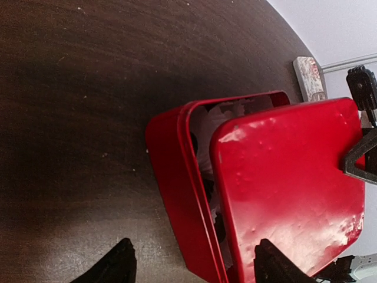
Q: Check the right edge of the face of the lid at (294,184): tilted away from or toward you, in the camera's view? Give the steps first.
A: Normal (right, down, forward): [0.19, 0.03, -0.98]
Result: Away from me
